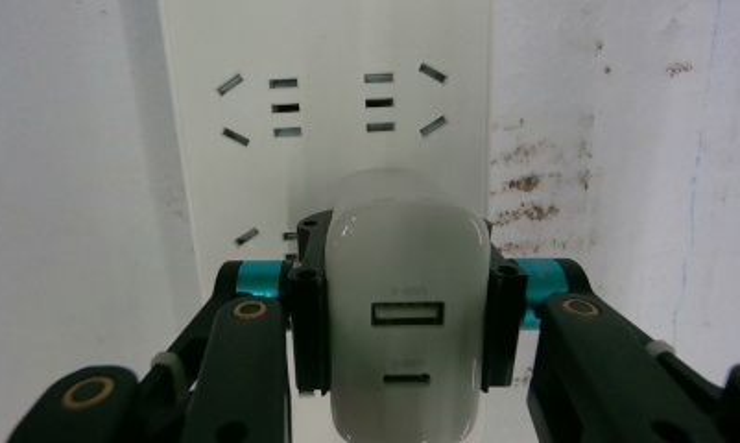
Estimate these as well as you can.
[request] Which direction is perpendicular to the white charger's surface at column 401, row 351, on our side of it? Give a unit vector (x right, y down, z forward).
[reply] (0.03, 0.23, -0.97)
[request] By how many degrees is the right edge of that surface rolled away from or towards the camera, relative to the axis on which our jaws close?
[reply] 2° towards
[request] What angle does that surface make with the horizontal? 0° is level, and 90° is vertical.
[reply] 1°
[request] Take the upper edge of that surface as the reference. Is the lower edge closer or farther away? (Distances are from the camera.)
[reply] farther away
